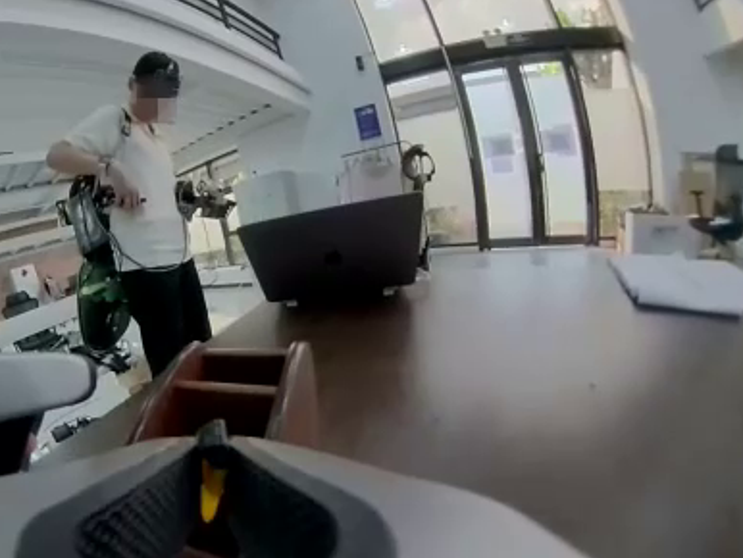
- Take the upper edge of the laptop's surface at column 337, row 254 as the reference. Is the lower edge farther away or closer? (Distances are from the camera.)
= Farther away.
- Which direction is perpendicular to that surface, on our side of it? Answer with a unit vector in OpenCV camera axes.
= [0.15, 0.76, -0.63]
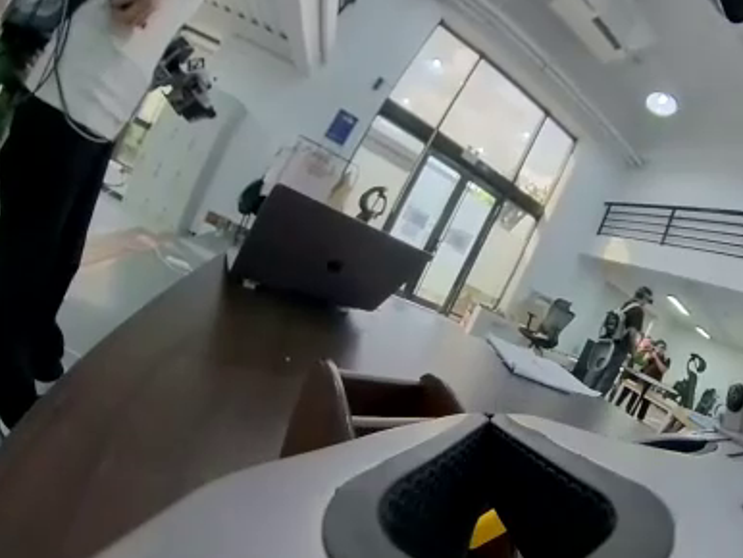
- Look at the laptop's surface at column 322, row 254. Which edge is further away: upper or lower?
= Lower.
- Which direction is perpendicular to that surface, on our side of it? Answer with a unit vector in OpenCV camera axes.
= [0.07, 0.81, -0.59]
